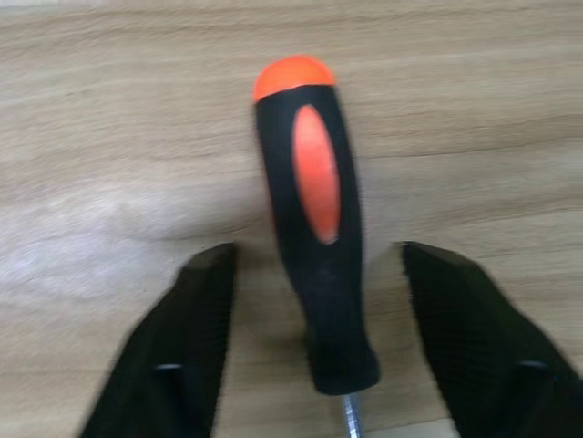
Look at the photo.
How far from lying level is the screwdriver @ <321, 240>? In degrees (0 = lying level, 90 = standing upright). 1 degree
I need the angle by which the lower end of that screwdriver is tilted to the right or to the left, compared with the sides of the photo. 11 degrees right
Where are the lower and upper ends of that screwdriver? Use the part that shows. <358, 437> and <286, 57>
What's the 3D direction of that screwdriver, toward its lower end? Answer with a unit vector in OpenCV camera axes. x=0.19, y=0.98, z=0.03
